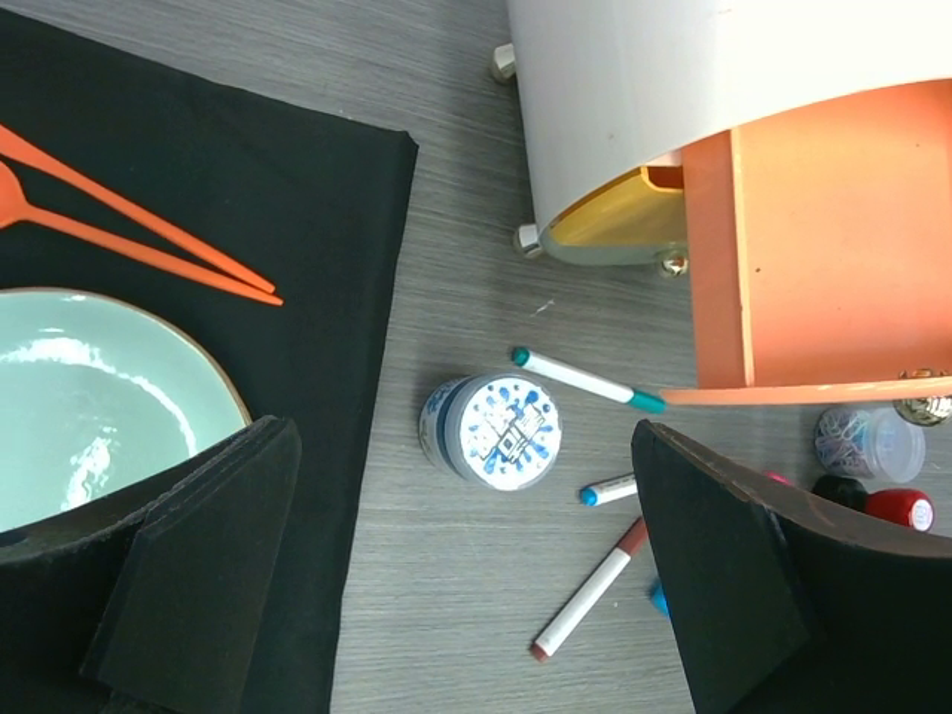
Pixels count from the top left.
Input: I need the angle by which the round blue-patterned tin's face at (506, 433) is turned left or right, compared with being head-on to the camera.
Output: right by 24 degrees
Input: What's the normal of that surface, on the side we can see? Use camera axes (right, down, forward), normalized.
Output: x=0.36, y=-0.07, z=-0.93
